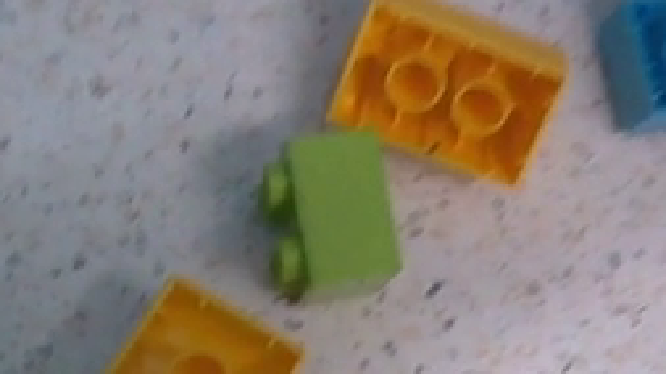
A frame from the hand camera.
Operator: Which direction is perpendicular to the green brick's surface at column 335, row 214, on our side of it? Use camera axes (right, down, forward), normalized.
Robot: [0.13, -0.24, -0.96]
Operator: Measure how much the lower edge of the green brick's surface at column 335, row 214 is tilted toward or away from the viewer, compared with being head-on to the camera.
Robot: Toward by 12 degrees.
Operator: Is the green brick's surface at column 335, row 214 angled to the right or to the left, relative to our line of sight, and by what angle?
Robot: Right by 8 degrees.
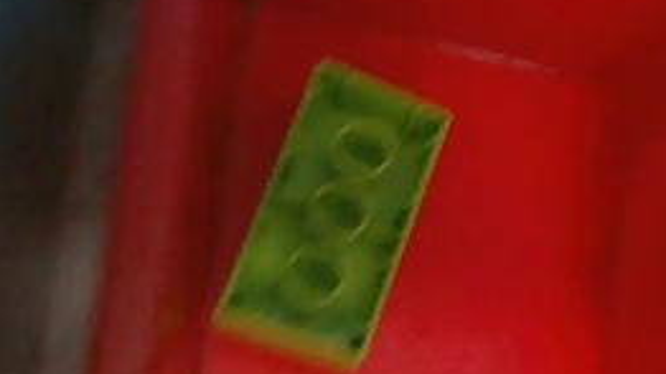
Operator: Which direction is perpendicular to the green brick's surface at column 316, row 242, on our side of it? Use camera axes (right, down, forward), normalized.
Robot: [0.14, -0.32, -0.94]
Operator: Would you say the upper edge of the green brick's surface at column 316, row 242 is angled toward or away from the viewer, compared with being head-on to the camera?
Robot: Away.
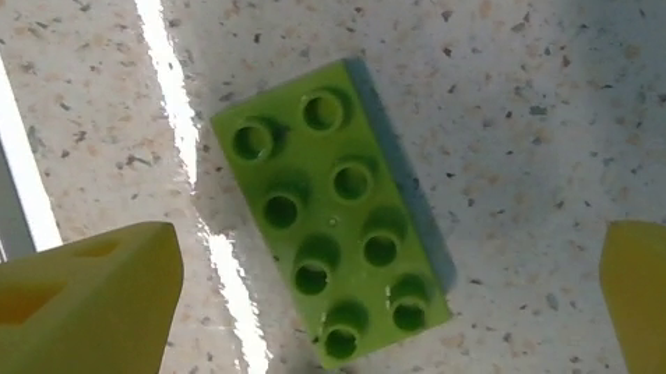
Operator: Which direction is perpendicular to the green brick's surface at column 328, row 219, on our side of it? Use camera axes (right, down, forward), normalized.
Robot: [-0.04, 0.33, -0.94]
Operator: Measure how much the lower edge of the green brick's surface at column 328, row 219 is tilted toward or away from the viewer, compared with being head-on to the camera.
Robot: Away by 23 degrees.
